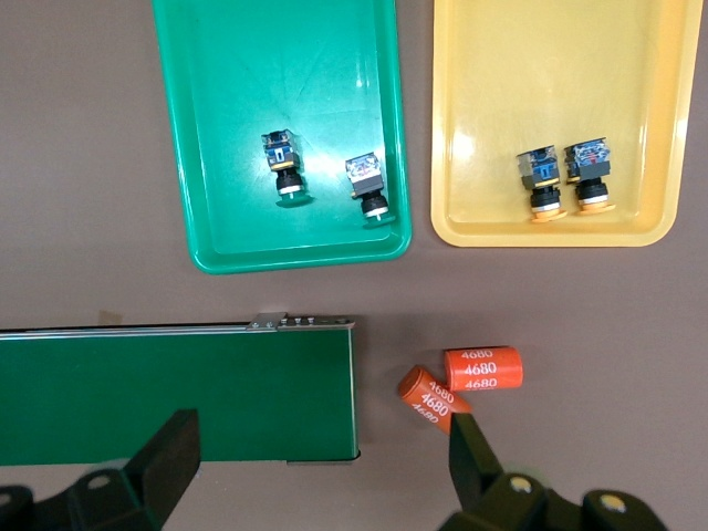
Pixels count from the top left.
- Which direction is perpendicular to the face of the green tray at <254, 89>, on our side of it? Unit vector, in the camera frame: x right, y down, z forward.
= x=-0.04, y=0.15, z=-0.99
